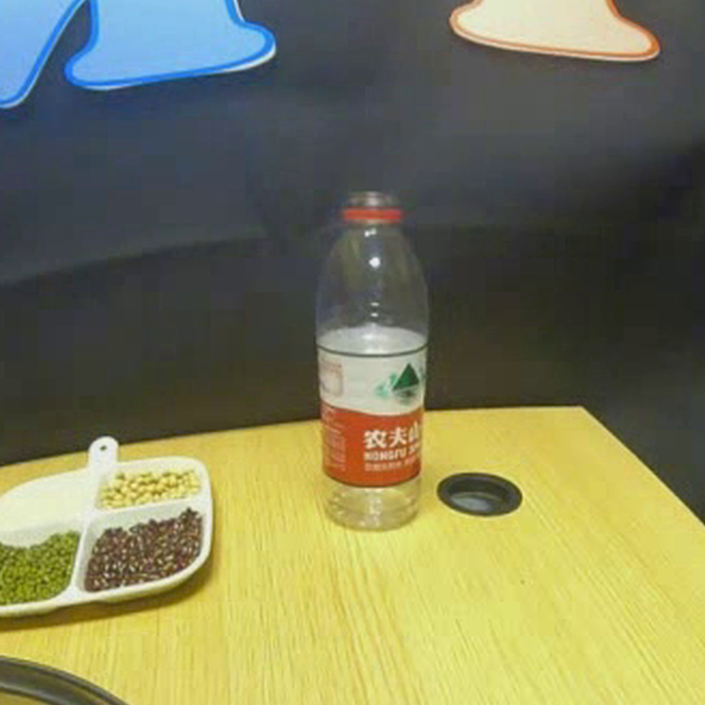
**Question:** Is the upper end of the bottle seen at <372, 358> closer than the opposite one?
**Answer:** Yes.

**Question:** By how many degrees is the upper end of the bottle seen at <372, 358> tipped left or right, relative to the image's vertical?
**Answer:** 1° right.

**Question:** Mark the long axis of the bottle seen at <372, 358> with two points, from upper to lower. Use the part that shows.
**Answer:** <372, 192> and <369, 528>

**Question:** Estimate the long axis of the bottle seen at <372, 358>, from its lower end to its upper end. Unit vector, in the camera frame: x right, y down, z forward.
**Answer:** (0.00, -0.99, -0.15)

